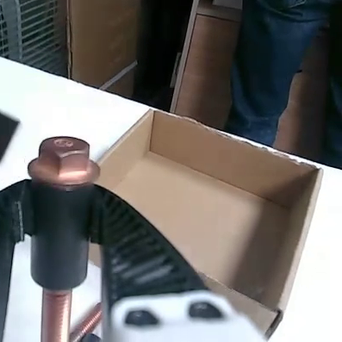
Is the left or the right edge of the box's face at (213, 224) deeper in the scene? Right
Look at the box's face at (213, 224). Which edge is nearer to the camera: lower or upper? Lower
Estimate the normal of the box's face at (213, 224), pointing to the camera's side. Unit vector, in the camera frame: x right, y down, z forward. (0.19, -0.74, -0.64)
